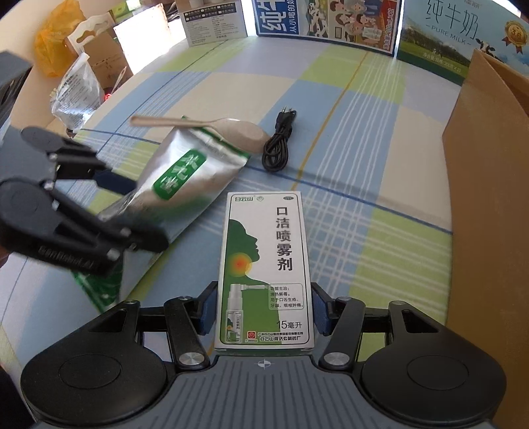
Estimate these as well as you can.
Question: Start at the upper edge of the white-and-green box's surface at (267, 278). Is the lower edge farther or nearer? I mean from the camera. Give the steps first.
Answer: Normal (right, down, forward): (-0.04, -0.49, -0.87)
Result: Nearer

